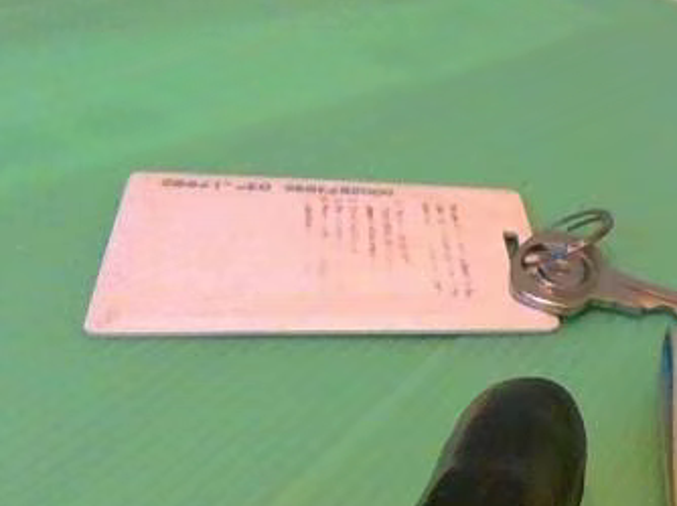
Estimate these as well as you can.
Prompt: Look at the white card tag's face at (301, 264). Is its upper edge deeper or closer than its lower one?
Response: Deeper

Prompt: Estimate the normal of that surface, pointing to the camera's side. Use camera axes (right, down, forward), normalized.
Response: (-0.07, -0.84, -0.53)

